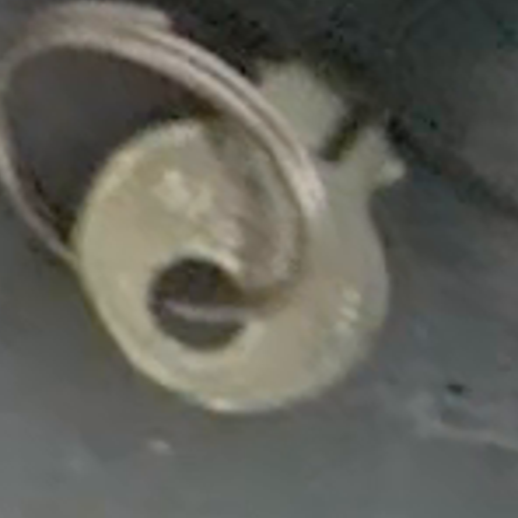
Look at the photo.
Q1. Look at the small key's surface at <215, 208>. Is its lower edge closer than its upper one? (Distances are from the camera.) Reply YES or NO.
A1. NO

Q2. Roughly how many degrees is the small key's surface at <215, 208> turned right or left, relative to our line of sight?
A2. 8° right

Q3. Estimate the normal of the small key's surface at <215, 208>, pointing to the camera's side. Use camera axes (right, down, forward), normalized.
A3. (0.15, 0.19, -0.97)

